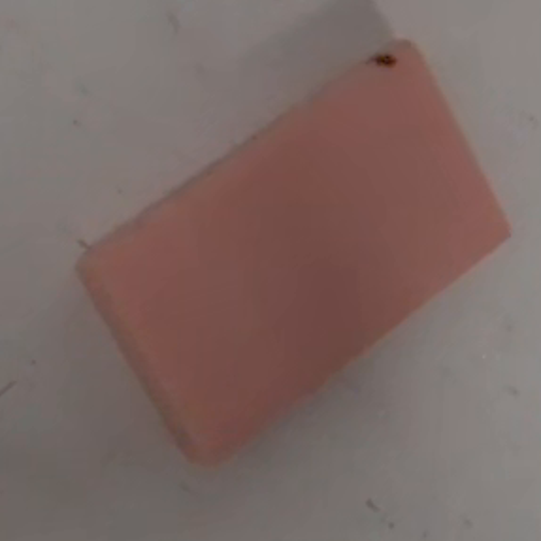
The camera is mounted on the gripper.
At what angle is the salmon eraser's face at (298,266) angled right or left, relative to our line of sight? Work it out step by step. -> Normal (right, down, forward): [0.37, -0.02, -0.93]
Result: right by 23 degrees
